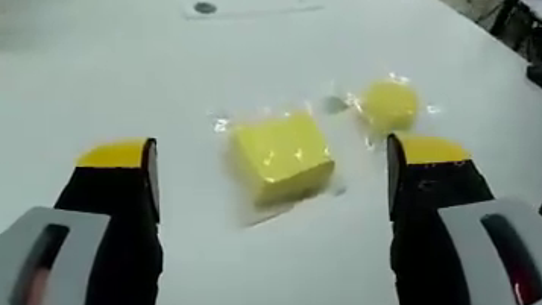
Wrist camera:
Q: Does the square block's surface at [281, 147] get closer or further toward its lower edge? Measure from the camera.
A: Closer.
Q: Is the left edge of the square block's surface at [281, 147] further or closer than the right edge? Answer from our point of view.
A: Closer.
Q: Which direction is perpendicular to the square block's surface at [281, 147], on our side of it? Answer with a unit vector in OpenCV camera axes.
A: [0.19, -0.58, -0.79]
